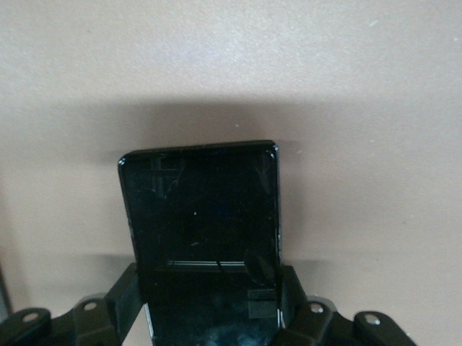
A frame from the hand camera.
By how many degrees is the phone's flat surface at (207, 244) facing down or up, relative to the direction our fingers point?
Down by 8°
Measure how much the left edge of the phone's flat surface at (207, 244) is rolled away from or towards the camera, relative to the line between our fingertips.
Away from the camera by 3°
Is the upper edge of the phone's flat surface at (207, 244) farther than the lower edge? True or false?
False
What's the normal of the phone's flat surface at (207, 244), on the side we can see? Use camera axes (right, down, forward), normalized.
(-0.04, 0.24, -0.97)
